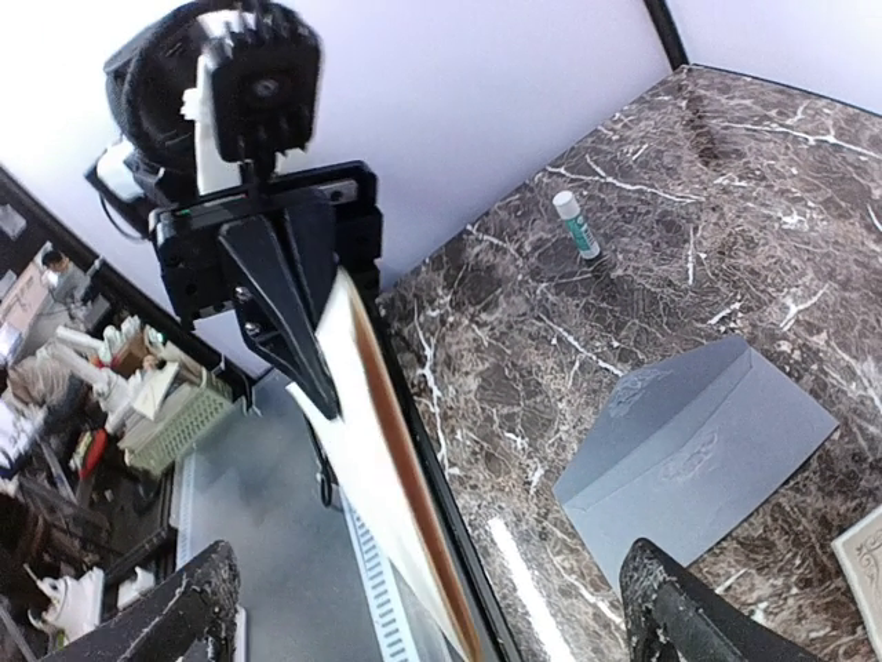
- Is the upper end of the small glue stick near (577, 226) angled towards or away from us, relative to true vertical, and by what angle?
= away by 1 degree
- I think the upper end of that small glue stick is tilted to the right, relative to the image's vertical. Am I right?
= no
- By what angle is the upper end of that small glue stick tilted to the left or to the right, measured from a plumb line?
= 0 degrees
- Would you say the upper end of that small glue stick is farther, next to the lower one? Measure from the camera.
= no
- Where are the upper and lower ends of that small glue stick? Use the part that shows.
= (559, 192) and (594, 260)
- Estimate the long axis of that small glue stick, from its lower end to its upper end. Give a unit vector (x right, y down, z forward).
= [-0.54, -0.59, -0.60]
